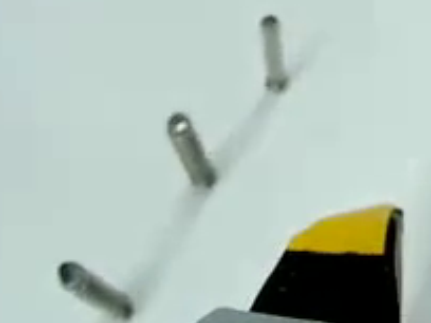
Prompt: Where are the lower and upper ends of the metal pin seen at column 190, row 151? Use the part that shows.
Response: column 208, row 187 and column 173, row 114

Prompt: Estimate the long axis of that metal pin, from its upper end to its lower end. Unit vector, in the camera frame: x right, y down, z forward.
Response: (0.22, 0.53, 0.82)

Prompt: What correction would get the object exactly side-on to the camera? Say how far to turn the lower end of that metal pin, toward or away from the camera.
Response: turn it toward the camera by 53 degrees

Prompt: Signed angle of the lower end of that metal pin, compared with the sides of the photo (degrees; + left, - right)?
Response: -25

